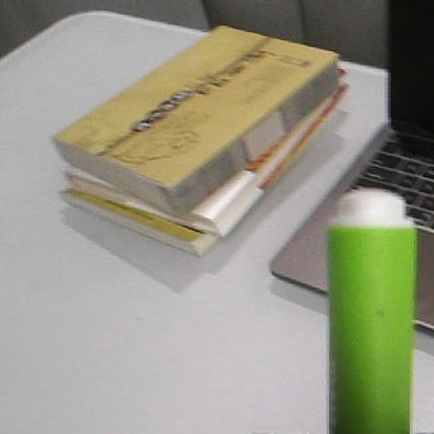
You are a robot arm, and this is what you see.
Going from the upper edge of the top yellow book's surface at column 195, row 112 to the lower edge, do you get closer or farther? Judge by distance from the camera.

closer

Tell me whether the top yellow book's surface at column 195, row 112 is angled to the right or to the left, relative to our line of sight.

left

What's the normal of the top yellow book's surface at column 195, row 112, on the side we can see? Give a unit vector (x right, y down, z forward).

[-0.26, -0.76, -0.60]

